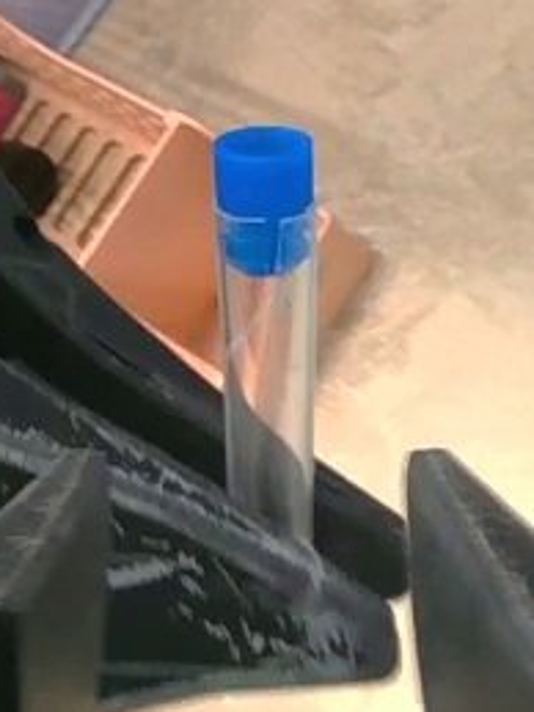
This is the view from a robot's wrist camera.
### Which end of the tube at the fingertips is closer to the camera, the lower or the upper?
upper

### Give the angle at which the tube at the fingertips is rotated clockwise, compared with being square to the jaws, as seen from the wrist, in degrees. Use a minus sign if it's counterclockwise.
0

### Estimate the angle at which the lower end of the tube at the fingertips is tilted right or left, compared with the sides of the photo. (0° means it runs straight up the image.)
right by 1 degree

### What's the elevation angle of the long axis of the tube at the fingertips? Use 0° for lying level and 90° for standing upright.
46 degrees

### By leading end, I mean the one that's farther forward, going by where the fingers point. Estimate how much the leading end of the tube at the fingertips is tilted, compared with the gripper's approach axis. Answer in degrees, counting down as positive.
-72

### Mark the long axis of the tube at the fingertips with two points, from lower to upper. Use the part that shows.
271,546 and 267,127

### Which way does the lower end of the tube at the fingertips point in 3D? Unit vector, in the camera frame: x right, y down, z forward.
x=0.01, y=0.83, z=0.55

